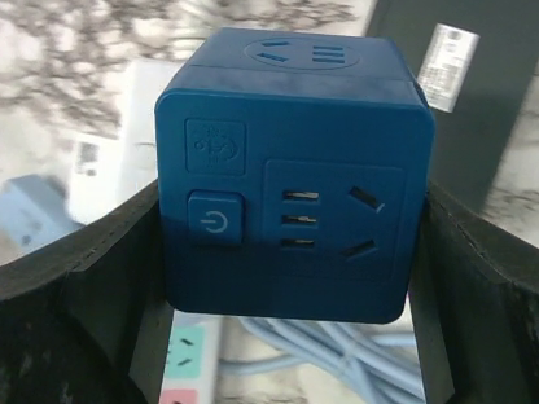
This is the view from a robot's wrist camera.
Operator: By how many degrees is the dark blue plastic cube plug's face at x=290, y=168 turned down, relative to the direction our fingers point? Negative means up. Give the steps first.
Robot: Normal (right, down, forward): [-0.09, 0.49, -0.87]
Fingers: [0.05, -0.85, 0.52]
Result: -29
